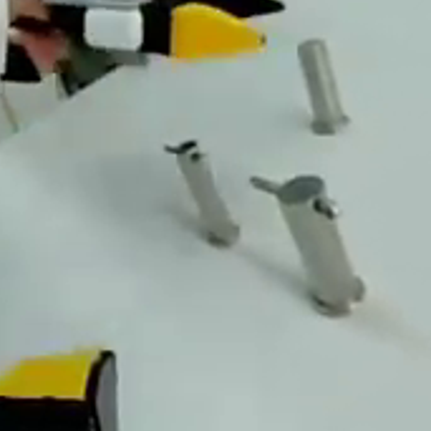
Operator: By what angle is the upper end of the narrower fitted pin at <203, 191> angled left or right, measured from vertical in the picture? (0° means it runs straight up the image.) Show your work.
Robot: Ends: upper <182, 137>; lower <226, 245>
Result: Left by 22°.
